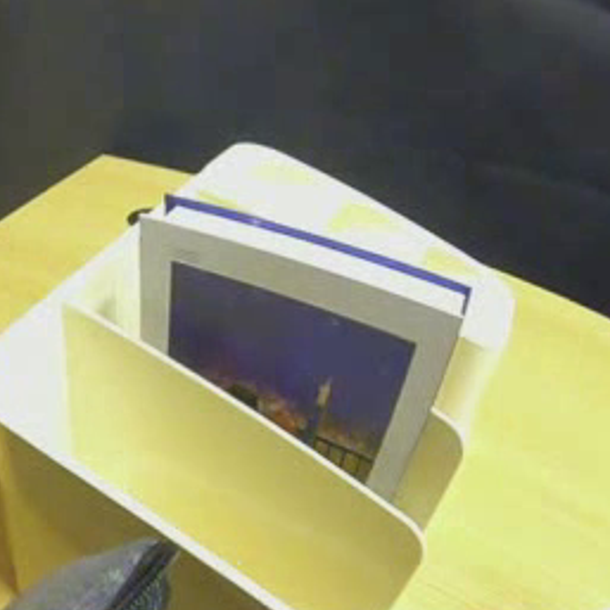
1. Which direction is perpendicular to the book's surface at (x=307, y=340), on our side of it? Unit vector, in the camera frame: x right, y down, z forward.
x=-0.30, y=0.44, z=-0.85
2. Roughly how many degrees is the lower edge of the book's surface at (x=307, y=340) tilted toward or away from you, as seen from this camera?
30° away
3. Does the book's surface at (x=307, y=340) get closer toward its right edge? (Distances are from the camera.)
yes
